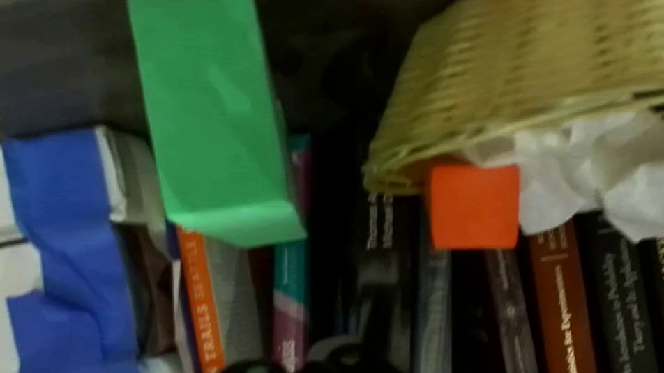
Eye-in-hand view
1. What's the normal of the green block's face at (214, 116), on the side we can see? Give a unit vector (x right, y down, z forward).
[-0.05, -0.18, -0.98]
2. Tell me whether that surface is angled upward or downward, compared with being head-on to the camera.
Upward.
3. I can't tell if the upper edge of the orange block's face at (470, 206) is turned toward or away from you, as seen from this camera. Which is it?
Toward me.
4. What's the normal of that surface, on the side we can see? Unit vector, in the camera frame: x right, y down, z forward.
[-0.19, 0.19, -0.96]
